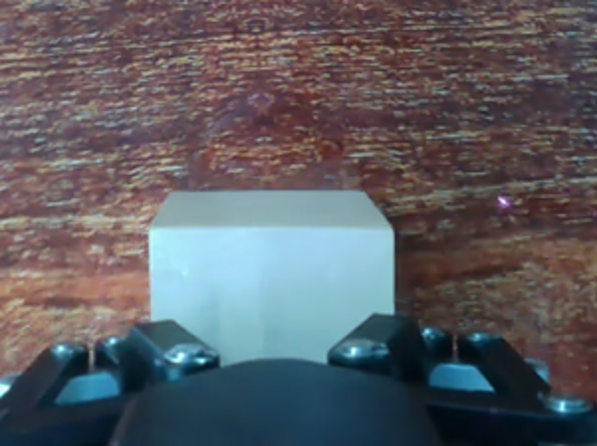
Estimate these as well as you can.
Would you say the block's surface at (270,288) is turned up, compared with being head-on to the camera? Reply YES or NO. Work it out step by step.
Normal (right, down, forward): [0.03, 0.15, -0.99]
Result: NO
